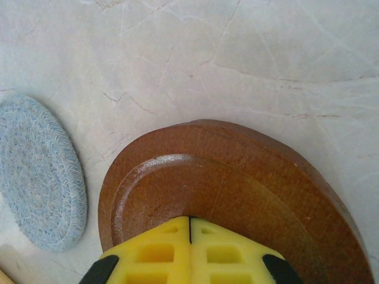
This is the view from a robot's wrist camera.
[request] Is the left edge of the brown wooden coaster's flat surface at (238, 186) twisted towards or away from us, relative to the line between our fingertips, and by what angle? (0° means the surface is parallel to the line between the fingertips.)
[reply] 28° away
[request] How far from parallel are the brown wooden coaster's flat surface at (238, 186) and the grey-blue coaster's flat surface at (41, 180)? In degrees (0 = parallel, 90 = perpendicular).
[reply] 2°
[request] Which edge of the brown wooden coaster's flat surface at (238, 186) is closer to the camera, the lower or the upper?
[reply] Upper
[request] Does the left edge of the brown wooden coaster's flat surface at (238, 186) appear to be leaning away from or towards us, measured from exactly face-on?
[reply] Away
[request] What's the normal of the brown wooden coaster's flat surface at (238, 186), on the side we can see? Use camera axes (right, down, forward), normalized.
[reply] [-0.46, 0.19, -0.86]
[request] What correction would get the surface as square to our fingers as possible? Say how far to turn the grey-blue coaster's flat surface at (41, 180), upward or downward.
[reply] Turn it 14° down
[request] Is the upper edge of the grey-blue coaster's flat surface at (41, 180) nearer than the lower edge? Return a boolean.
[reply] True
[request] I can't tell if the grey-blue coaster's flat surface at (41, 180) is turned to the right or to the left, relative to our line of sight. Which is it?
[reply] Left
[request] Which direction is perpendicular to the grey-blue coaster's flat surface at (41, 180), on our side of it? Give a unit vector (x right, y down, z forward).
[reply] [-0.49, 0.19, -0.85]
